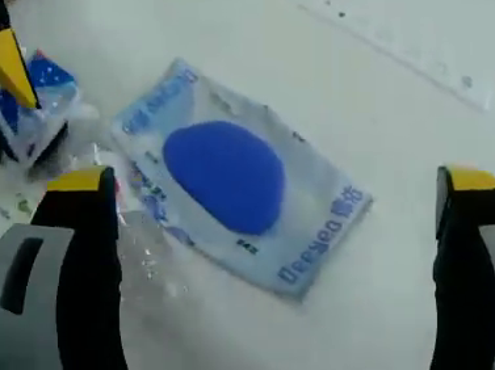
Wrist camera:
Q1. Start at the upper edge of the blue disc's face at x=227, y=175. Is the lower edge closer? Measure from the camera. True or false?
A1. true

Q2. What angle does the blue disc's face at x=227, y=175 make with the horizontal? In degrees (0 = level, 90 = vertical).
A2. 3 degrees

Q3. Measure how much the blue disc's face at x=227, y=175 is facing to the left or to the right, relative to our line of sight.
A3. left by 7 degrees

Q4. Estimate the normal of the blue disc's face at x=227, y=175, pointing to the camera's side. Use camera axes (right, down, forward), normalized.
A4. [-0.06, -0.31, -0.95]

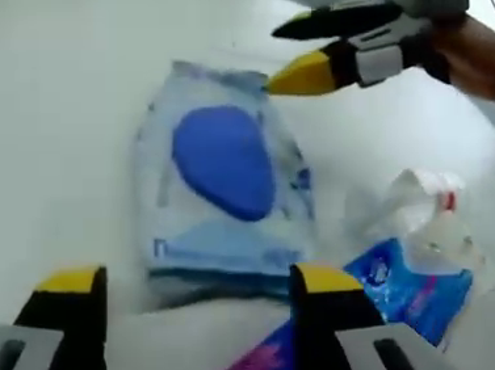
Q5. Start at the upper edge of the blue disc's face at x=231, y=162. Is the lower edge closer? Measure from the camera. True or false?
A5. true

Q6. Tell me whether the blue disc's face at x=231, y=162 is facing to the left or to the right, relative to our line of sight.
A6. right

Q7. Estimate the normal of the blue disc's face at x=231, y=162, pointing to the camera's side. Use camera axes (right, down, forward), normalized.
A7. [0.42, -0.59, -0.69]

